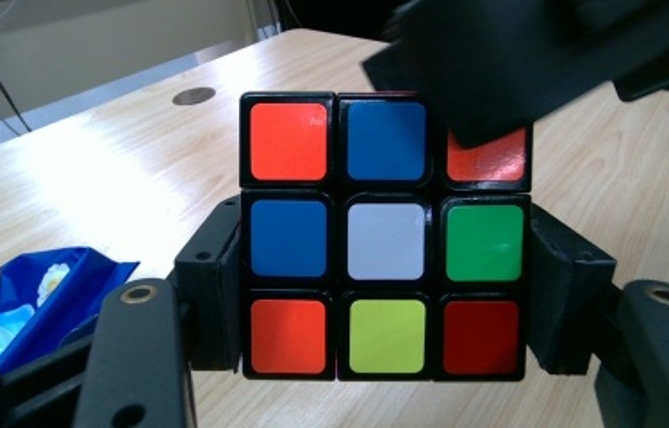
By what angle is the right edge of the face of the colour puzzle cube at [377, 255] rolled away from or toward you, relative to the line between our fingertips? 4° toward me
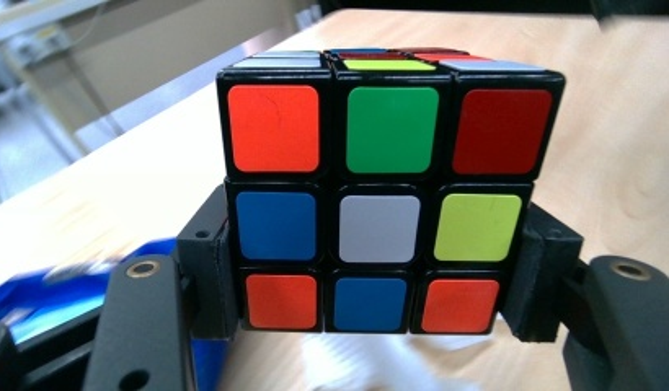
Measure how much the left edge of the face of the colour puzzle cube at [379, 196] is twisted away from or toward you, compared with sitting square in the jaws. 2° away from me
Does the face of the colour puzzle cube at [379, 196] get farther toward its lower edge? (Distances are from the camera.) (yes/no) yes
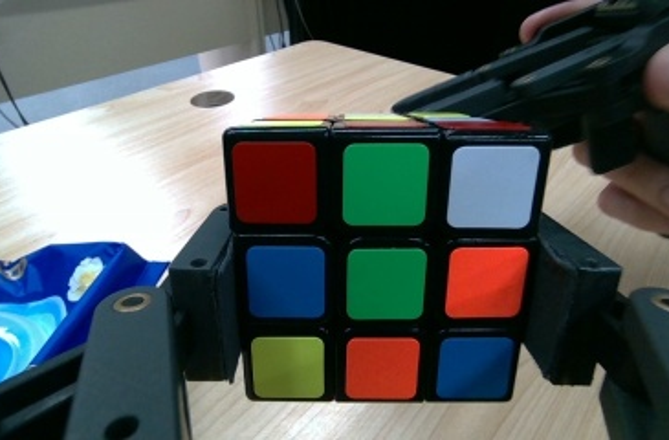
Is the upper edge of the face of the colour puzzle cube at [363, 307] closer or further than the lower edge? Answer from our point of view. closer
